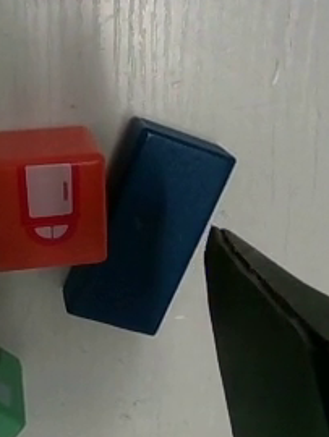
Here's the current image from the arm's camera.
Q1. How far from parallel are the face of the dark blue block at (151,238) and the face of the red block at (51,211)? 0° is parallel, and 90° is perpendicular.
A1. 2 deg

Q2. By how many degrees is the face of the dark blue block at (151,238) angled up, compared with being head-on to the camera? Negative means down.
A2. -24

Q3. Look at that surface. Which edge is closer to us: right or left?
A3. the left edge

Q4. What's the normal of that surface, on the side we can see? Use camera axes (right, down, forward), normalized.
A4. (0.23, 0.37, -0.90)

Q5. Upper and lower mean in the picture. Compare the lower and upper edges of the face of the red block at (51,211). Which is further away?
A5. the lower edge

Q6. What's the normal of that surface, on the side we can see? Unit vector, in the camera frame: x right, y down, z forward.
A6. (0.27, 0.37, -0.89)

